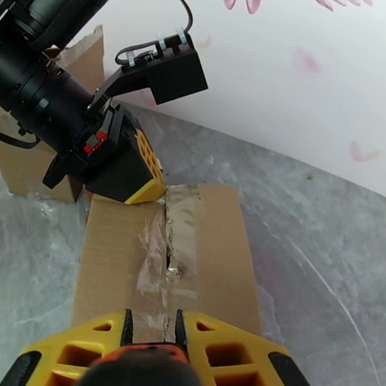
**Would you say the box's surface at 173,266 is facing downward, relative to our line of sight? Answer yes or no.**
no

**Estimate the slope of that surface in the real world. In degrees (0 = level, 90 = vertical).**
5 degrees

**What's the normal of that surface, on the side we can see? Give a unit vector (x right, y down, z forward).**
[0.02, -0.66, -0.75]

